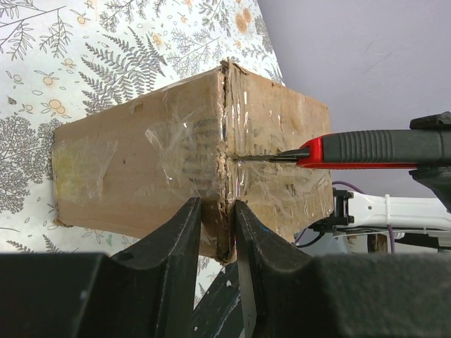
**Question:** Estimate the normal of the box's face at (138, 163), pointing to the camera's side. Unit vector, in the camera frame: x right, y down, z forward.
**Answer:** (-0.63, 0.04, -0.77)

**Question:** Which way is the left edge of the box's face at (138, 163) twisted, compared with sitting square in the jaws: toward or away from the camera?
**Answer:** away

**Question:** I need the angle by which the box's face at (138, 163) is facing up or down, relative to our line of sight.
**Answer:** 3° down

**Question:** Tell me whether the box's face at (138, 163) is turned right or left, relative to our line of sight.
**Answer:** left

